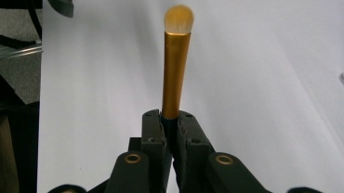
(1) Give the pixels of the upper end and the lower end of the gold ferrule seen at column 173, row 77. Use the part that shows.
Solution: column 177, row 33 and column 170, row 118
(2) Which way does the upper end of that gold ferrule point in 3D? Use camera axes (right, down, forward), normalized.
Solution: (0.06, -0.79, -0.61)
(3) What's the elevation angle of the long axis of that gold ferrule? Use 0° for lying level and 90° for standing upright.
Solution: 65 deg
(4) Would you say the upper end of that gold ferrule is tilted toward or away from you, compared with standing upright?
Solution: away
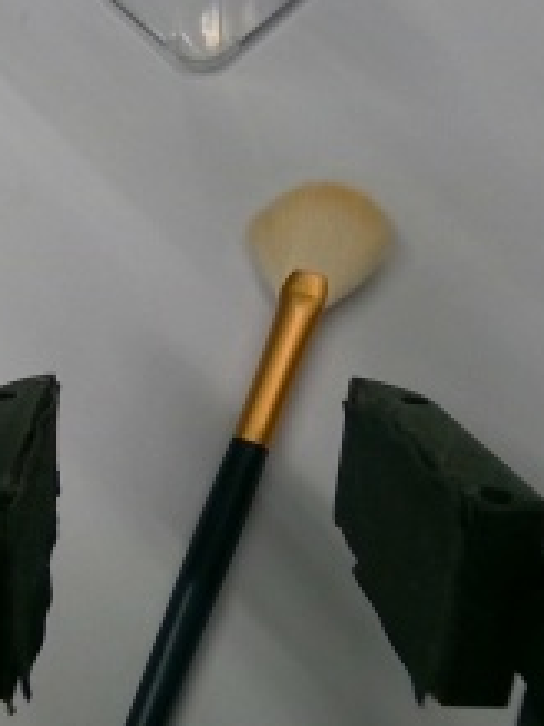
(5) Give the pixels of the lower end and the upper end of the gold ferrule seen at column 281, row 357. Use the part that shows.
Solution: column 250, row 441 and column 312, row 273
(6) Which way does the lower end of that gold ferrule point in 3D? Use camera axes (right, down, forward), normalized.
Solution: (-0.33, 0.92, -0.21)
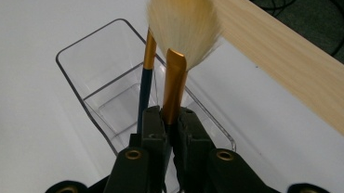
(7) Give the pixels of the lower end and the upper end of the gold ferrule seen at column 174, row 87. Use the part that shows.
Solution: column 170, row 124 and column 178, row 49
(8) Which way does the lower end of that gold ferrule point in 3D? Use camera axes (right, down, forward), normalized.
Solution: (-0.09, 0.88, 0.46)
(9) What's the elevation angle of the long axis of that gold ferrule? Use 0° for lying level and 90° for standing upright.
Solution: 53 deg
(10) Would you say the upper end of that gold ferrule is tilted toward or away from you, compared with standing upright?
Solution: away
